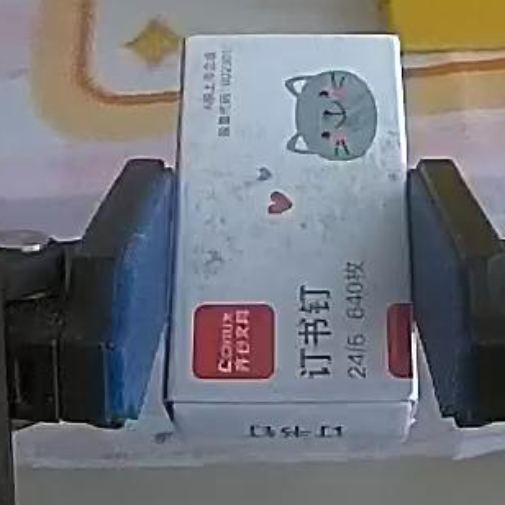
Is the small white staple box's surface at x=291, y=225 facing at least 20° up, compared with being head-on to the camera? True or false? True.
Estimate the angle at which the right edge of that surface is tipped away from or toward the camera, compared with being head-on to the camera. Away from the camera by 1°.
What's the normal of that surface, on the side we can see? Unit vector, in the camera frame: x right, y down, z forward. [-0.01, -0.47, -0.88]
